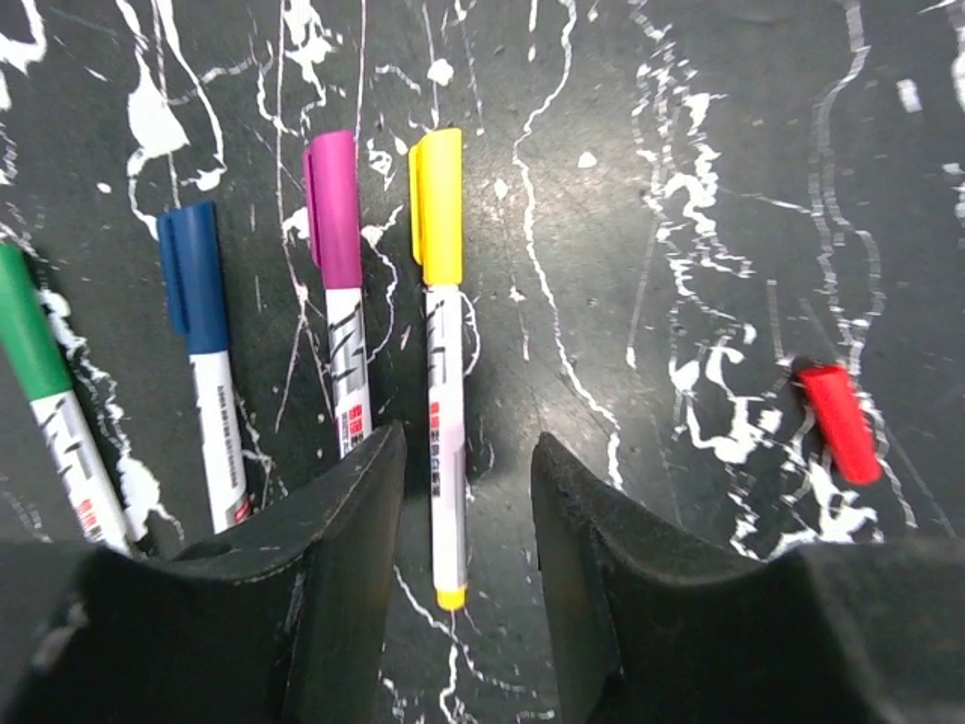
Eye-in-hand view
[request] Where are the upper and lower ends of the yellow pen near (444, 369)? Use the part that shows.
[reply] (437, 129) and (451, 610)
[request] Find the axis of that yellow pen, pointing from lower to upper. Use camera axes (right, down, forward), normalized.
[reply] [-0.02, -0.98, -0.18]
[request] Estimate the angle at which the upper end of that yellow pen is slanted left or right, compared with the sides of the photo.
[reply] 2° left
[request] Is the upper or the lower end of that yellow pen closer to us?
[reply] upper
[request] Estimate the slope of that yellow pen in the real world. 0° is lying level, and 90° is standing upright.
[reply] 0°
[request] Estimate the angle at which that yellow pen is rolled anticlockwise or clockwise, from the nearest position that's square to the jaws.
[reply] 2° anticlockwise
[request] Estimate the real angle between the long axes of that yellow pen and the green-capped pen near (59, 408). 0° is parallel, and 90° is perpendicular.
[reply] 11°
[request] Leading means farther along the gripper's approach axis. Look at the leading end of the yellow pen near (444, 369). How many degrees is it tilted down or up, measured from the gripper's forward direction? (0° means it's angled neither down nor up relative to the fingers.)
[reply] 51° up
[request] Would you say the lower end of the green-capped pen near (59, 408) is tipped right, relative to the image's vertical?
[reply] yes
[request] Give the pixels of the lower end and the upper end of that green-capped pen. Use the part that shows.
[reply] (114, 561) and (1, 244)
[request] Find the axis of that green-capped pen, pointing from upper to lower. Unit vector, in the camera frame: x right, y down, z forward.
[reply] [0.21, 0.96, 0.19]
